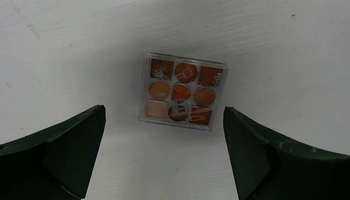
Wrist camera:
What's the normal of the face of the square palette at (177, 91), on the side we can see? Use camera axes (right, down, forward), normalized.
x=-0.13, y=0.50, z=-0.86
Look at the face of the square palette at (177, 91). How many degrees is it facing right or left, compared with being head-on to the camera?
7 deg left.
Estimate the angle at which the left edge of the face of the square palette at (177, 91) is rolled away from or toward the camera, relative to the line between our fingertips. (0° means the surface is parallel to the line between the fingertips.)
8 deg away.
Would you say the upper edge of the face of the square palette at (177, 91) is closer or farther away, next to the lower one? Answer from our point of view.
Closer.
